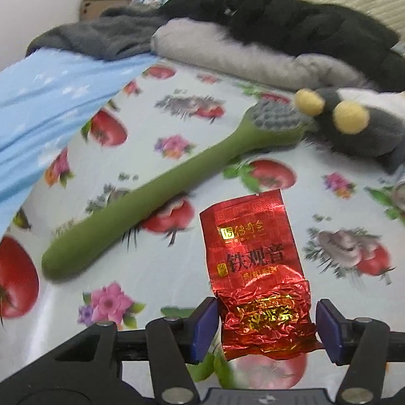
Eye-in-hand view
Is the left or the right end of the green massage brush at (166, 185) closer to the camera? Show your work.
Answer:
Ends: right (300, 108); left (44, 276)
Axis, left to right (right, down, forward): [0.65, -0.48, 0.59]
Result: the left end
